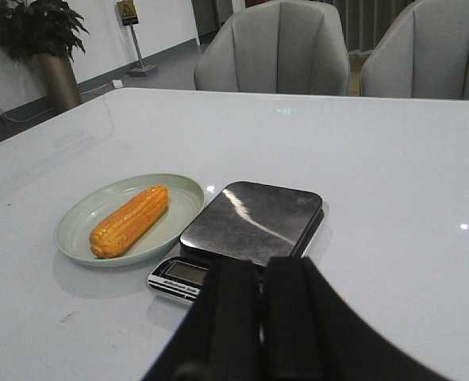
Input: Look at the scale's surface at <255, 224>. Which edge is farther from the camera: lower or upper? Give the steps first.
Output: Normal (right, down, forward): x=-0.15, y=-0.83, z=-0.53
Result: the upper edge
